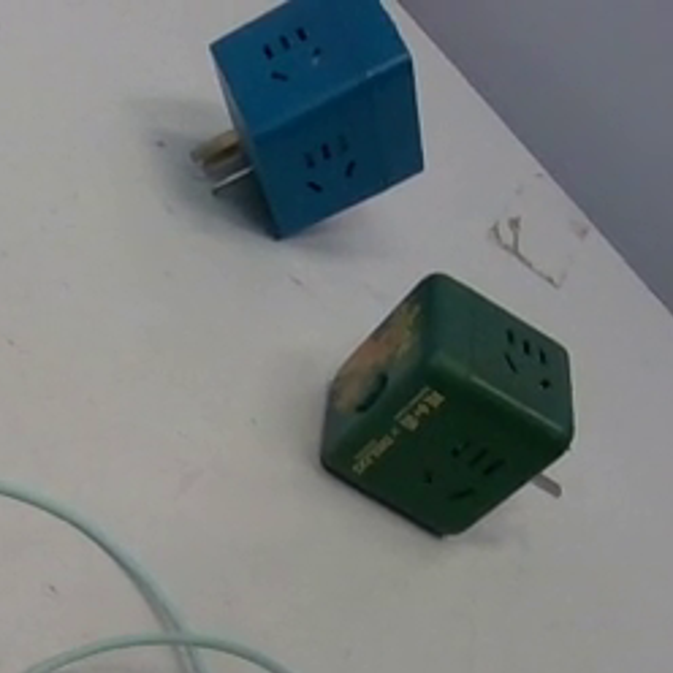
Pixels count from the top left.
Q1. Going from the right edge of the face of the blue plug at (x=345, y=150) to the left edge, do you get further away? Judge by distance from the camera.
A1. No.

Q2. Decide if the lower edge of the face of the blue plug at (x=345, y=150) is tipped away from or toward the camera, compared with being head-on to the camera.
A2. Away.

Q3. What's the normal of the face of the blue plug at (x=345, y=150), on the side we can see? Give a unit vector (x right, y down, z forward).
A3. (0.29, 0.69, -0.67)

